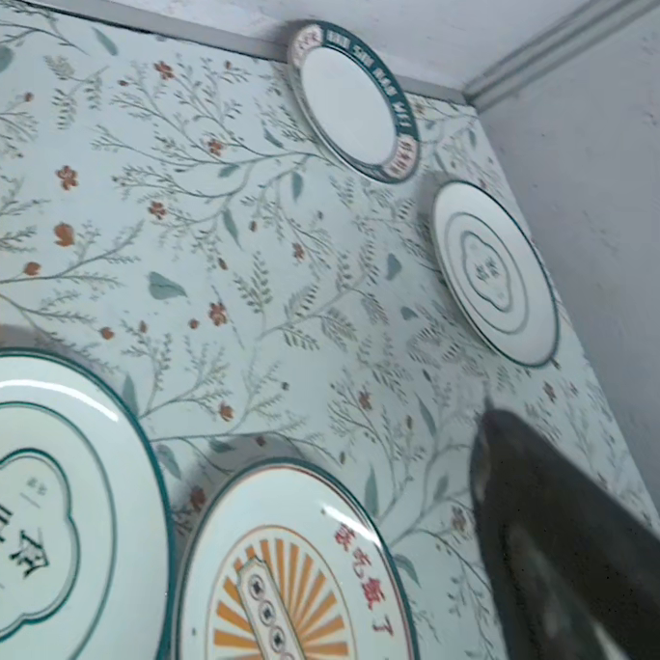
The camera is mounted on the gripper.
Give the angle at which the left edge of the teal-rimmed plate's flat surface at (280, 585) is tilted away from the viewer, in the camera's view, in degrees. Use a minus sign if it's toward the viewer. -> -40
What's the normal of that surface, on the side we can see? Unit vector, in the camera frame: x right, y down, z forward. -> (0.69, -0.26, -0.68)
